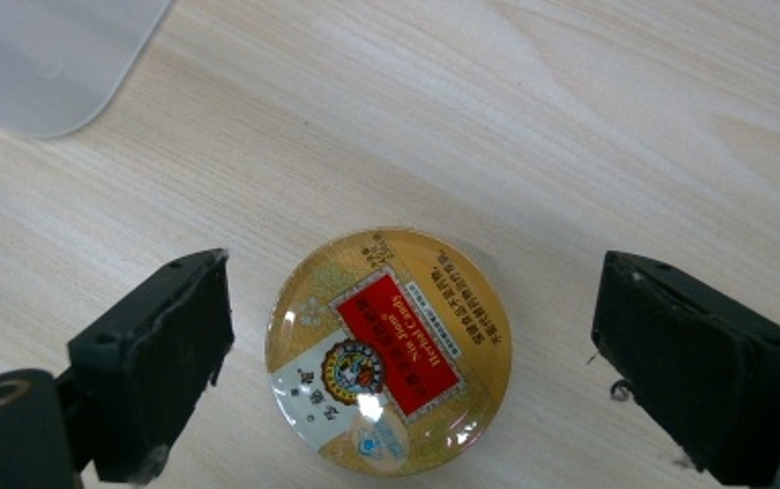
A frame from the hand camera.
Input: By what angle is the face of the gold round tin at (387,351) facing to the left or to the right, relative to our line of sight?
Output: 0 degrees
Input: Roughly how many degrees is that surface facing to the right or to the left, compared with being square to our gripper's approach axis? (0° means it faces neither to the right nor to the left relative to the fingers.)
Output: To the left by 3 degrees
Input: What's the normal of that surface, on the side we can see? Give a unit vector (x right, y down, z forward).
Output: (0.00, -0.09, -1.00)
